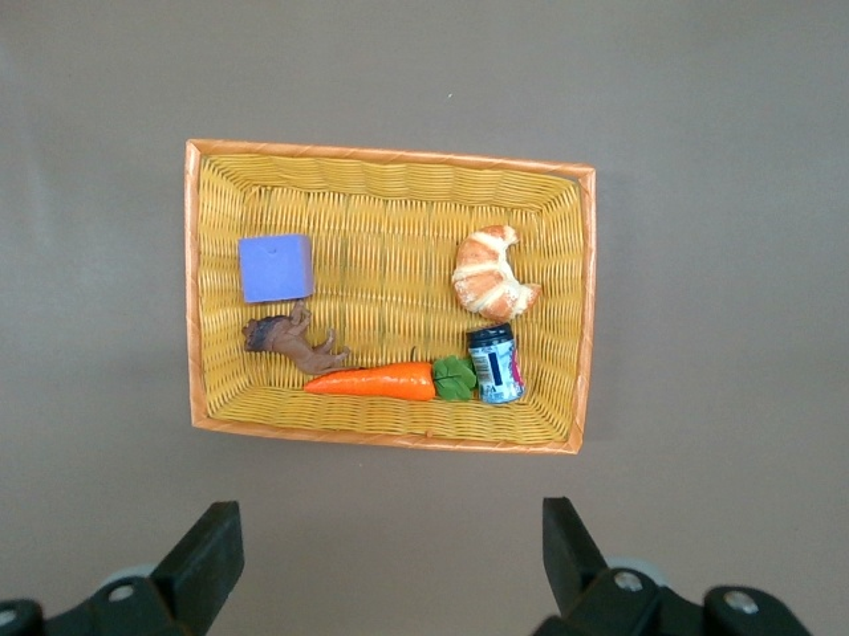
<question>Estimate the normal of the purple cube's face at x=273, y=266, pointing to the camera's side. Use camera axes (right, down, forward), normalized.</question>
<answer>x=0.08, y=0.06, z=-0.99</answer>
